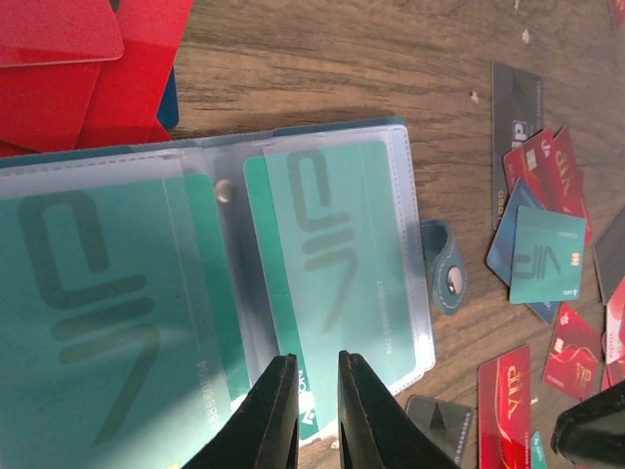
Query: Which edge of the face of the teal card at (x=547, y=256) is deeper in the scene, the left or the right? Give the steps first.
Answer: Normal (right, down, forward): [0.55, 0.04, -0.83]
Result: right
